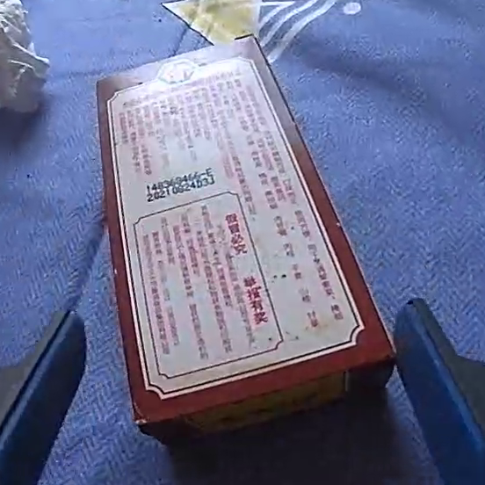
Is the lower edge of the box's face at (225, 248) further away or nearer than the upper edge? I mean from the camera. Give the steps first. Normal (right, down, forward): x=-0.16, y=-0.55, z=-0.82
Result: nearer
